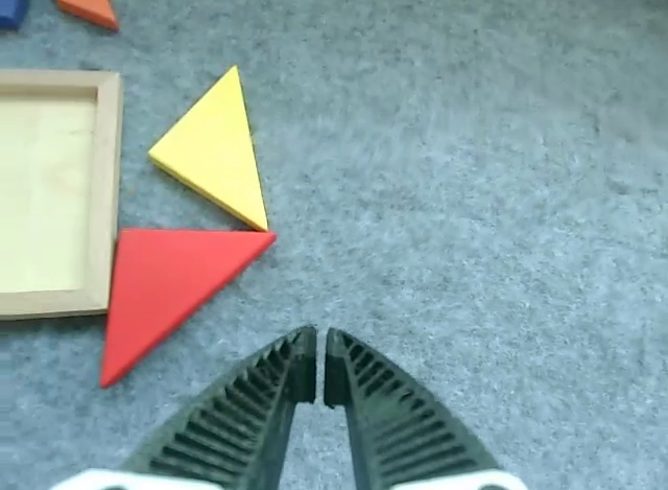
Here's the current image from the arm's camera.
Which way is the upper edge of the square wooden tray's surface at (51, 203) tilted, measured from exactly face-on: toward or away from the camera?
away
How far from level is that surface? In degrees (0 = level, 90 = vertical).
0°
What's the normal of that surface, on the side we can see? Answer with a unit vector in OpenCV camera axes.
[0.14, -0.36, -0.92]
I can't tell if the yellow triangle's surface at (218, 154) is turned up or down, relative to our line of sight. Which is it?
up
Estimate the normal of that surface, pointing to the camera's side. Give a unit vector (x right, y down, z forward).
[0.14, -0.36, -0.92]
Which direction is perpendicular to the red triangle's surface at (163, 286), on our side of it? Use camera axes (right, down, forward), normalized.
[0.13, -0.33, -0.93]
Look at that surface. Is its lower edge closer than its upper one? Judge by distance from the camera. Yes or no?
yes
